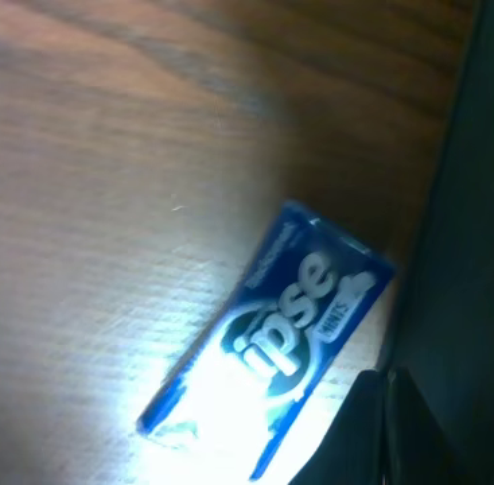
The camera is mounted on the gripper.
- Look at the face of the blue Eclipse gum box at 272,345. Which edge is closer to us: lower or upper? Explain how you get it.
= Normal (right, down, forward): [-0.07, 0.12, -0.99]
Result: The upper edge.
